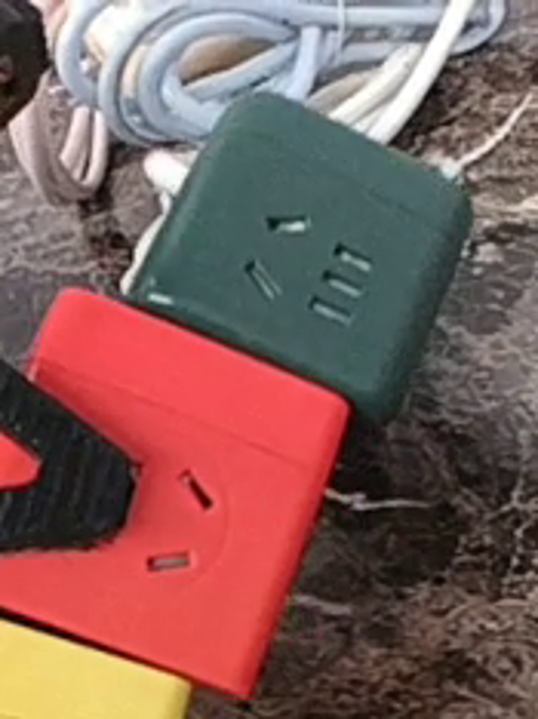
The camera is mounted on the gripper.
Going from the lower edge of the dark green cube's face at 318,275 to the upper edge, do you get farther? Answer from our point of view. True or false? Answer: true
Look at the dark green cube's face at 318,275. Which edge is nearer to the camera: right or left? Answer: the left edge
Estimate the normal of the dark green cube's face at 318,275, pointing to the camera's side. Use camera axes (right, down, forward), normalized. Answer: (0.22, -0.29, -0.93)
